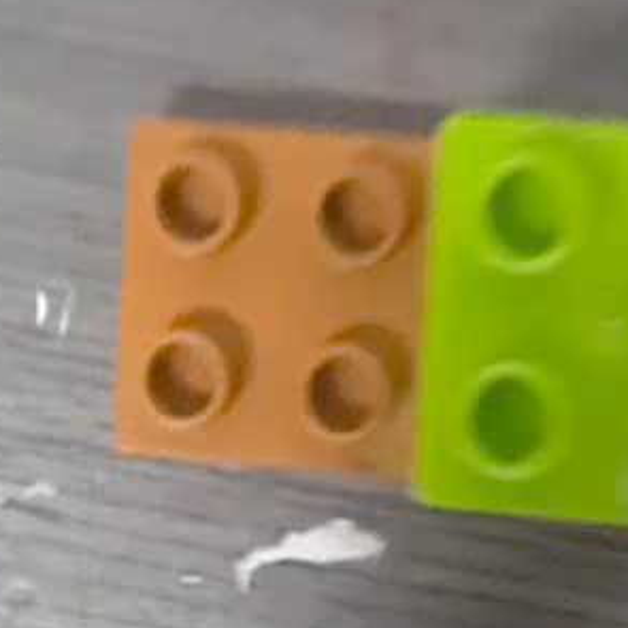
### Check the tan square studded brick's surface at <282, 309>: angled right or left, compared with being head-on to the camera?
Left.

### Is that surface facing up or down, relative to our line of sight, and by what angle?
1° down.

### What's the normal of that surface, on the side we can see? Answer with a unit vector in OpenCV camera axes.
x=-0.15, y=0.02, z=-0.99

